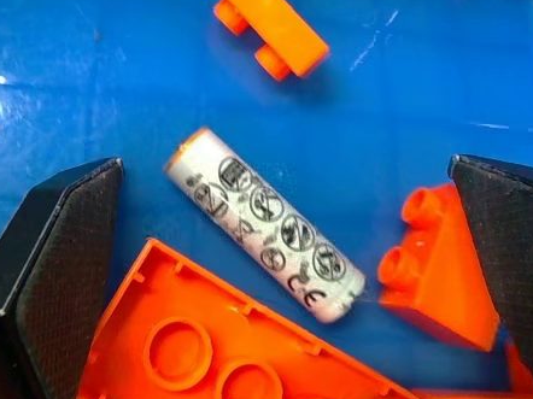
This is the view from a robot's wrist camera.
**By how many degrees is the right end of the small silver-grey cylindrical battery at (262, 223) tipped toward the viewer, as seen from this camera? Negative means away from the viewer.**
-7

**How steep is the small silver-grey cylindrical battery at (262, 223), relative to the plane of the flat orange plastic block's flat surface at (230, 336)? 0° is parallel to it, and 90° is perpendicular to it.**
1°

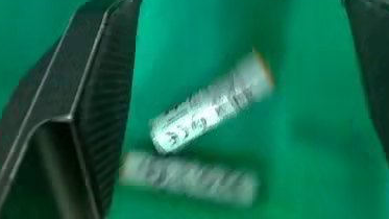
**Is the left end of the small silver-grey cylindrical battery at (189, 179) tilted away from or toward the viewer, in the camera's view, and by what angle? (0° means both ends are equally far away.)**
Toward by 7°

